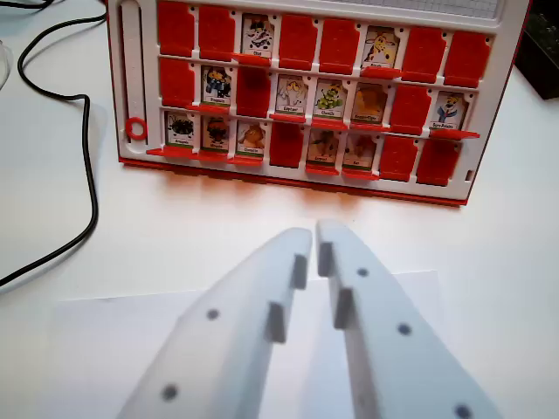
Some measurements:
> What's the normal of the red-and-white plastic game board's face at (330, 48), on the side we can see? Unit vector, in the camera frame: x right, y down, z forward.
x=-0.12, y=0.39, z=-0.91
